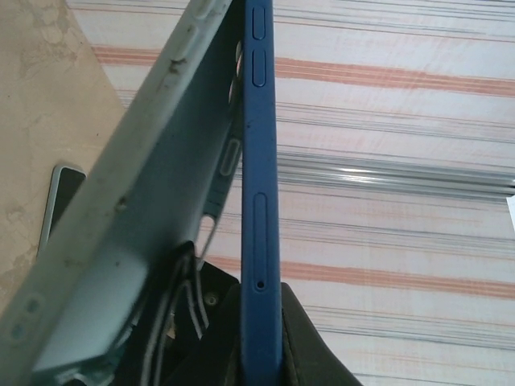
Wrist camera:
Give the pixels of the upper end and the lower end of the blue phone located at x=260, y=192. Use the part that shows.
x=258, y=0 and x=262, y=385

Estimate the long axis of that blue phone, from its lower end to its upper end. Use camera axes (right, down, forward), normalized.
[-0.01, -0.95, 0.31]

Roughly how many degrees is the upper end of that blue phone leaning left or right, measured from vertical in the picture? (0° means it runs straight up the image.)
1° left

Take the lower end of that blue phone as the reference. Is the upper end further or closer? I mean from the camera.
Further

